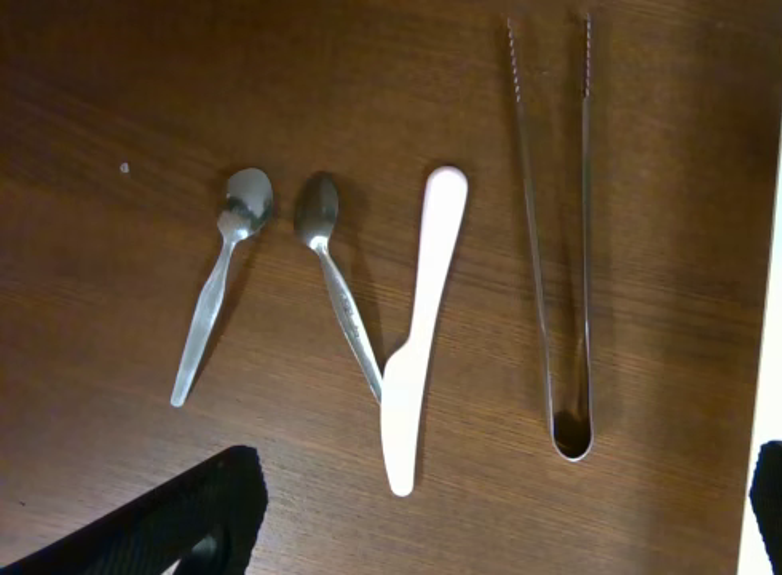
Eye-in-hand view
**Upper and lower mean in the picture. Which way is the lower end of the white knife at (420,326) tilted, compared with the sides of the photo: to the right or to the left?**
Left.

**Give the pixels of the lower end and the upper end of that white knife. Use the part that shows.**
(386,494) and (452,167)

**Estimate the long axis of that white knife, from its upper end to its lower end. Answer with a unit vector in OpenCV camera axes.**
x=-0.19, y=0.98, z=0.04

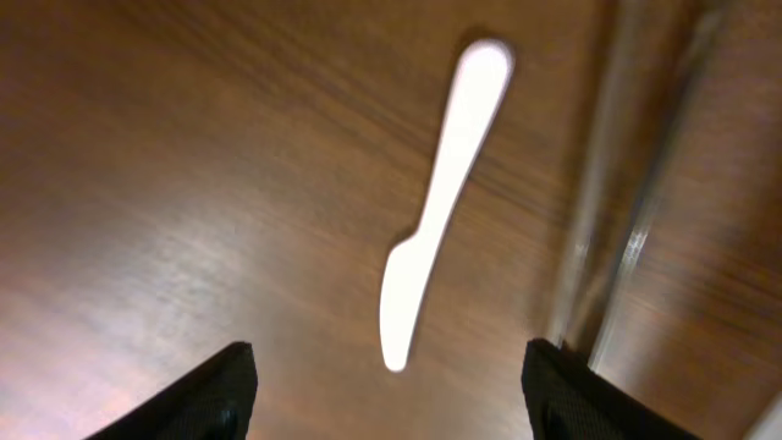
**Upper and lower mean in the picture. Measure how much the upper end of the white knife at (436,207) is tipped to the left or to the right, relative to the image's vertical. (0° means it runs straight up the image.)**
21 deg right.

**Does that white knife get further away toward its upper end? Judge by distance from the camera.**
No.

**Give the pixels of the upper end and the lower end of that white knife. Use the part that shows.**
(498,41) and (377,365)

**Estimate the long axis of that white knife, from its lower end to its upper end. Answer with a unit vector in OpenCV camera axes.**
x=0.30, y=-0.90, z=-0.32

